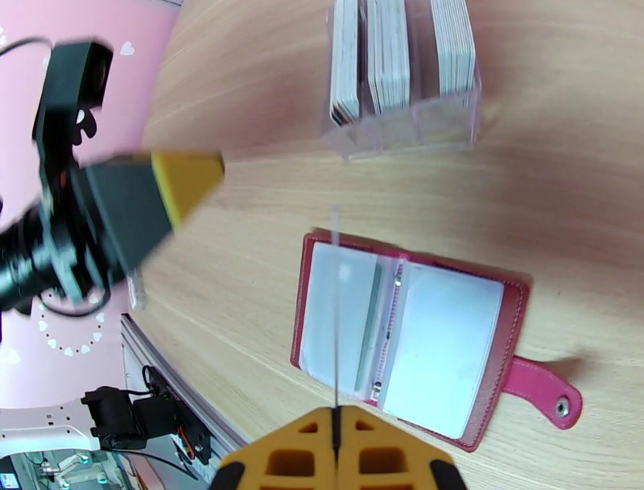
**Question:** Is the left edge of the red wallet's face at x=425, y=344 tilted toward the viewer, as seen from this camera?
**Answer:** No.

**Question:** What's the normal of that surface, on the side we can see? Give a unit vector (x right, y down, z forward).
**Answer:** x=-0.62, y=-0.05, z=-0.78

